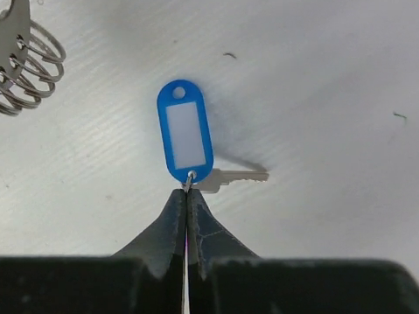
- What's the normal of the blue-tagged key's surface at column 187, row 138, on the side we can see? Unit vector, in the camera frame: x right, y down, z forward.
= (0.12, 0.13, -0.98)
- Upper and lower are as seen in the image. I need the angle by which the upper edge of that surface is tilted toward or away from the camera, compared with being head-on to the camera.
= toward by 5°
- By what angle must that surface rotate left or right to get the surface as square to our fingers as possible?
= turn it left by 5°
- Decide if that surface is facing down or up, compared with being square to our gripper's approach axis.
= up
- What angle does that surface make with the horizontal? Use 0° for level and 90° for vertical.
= 19°
